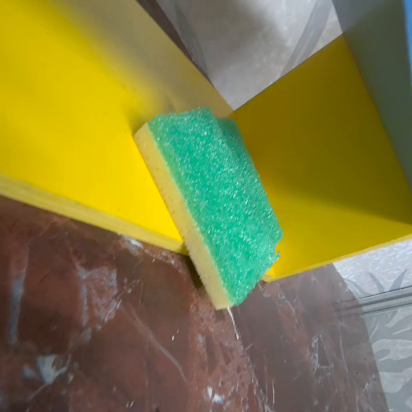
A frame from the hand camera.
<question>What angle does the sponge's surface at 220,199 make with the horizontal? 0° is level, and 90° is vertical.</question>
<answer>9°.</answer>
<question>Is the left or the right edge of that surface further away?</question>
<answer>Right.</answer>
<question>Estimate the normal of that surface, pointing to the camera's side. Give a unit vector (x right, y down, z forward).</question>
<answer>[0.75, -0.36, -0.56]</answer>
